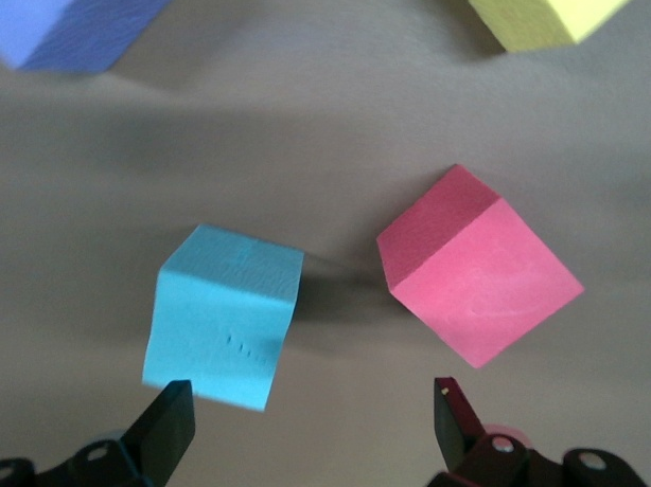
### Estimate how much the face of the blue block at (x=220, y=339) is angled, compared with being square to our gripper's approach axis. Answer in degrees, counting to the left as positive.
0

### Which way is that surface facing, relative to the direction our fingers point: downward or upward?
Down.

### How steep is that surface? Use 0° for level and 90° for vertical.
4 deg.

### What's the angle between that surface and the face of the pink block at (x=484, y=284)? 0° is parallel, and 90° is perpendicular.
5 deg.

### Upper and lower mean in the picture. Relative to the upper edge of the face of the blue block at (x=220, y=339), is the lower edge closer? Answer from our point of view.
No.

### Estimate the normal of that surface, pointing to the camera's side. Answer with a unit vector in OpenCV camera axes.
x=-0.03, y=0.30, z=-0.95

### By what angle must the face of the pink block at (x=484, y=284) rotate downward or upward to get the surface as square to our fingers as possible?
Turn it up by 14 deg.

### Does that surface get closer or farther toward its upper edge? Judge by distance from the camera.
Closer.

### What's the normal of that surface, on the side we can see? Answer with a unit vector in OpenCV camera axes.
x=-0.05, y=0.38, z=-0.92

